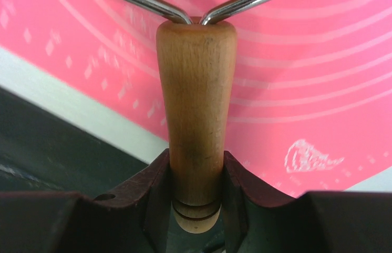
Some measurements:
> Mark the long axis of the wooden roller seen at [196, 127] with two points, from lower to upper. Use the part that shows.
[195, 233] and [198, 21]
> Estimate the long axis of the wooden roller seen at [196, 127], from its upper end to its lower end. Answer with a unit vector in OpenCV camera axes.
x=-0.01, y=0.85, z=0.52
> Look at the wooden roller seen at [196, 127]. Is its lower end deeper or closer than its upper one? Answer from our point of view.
Deeper.
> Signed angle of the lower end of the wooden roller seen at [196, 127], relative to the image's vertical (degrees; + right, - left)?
-1
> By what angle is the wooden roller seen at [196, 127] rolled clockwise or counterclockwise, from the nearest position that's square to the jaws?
1° clockwise.
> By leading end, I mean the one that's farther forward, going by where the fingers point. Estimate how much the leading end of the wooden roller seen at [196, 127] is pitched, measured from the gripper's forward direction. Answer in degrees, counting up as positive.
71
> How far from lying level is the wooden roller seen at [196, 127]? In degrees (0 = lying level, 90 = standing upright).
7°.
